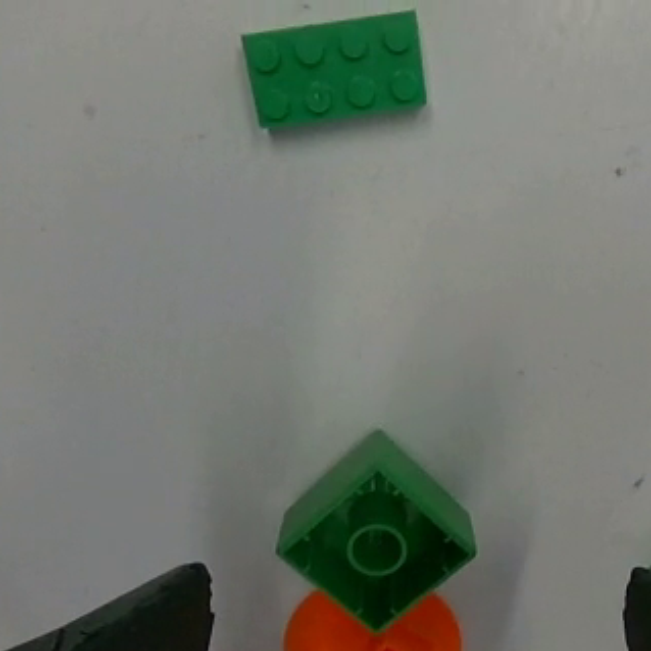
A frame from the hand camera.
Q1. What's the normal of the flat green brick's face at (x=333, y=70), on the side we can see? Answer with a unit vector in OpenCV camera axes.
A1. [-0.06, 0.24, -0.97]

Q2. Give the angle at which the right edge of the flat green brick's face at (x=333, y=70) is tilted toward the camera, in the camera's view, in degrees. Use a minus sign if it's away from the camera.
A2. 3

